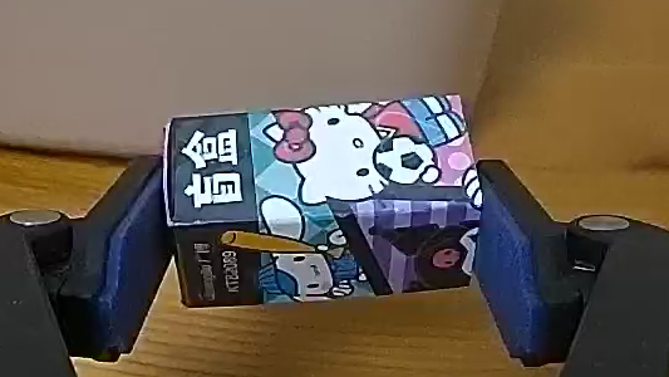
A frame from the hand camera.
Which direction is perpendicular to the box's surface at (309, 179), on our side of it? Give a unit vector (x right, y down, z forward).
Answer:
[-0.03, -0.66, -0.75]
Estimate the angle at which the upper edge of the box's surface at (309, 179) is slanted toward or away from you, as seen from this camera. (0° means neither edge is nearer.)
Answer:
42° away
